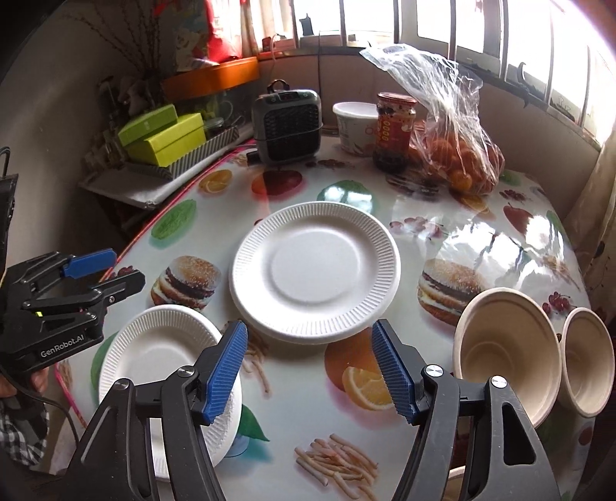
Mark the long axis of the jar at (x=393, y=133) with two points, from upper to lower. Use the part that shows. (x=396, y=93) and (x=390, y=173)
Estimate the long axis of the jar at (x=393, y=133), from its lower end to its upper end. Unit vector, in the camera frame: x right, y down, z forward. x=-0.09, y=-0.68, z=-0.72
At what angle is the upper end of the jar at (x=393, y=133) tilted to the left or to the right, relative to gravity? To the left by 1°.
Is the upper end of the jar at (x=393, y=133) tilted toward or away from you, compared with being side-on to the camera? Toward me.
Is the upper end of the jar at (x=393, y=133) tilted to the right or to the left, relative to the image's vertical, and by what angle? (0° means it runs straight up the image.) To the right by 4°.
